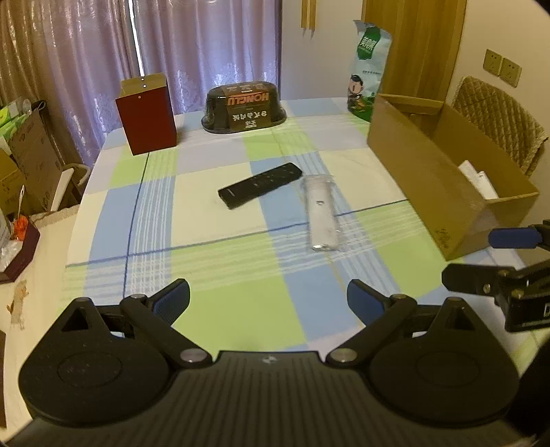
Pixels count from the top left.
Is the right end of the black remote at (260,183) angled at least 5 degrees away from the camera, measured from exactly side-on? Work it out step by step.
Ends: right (300,167); left (221,201)
Axis, left to right (right, down, forward): x=0.81, y=-0.42, z=0.41
Result: yes
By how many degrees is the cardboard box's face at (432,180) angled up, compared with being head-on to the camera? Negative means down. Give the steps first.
Normal (right, down, forward): x=-0.98, y=0.15, z=-0.10
Result: -7
